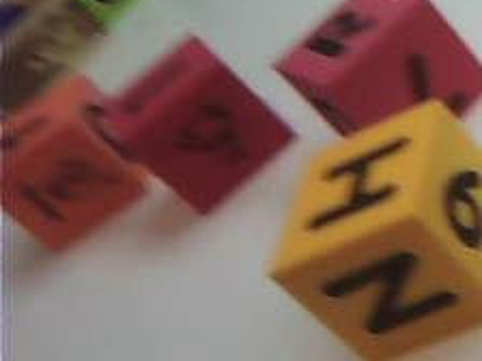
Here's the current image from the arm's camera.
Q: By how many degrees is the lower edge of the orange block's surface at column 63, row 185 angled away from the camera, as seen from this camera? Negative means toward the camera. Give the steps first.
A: Normal (right, down, forward): (0.05, 0.49, -0.87)
Result: 29
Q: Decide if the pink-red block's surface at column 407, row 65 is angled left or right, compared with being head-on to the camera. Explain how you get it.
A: Normal (right, down, forward): (0.31, 0.25, -0.92)
Result: Right
